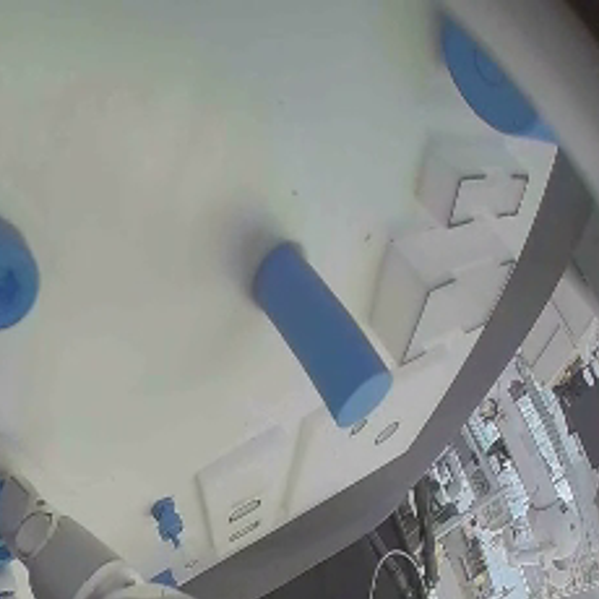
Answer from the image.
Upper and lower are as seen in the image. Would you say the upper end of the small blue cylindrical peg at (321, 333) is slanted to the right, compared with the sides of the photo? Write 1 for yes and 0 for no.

0

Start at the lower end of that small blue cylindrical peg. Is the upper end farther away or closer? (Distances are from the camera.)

farther away

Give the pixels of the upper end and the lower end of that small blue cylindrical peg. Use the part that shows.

(263, 260) and (372, 412)

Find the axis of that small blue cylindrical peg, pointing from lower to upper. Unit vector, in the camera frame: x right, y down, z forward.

(-0.63, -0.66, 0.41)

